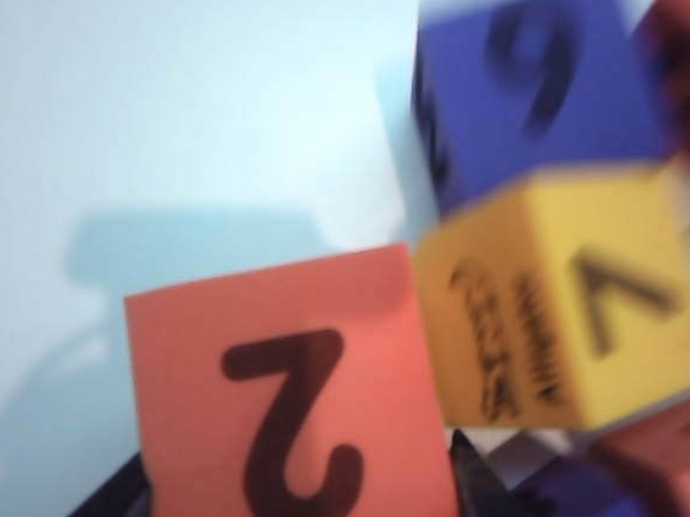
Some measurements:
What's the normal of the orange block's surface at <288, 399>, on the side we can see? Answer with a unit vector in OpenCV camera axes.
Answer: (0.12, -0.10, -0.99)
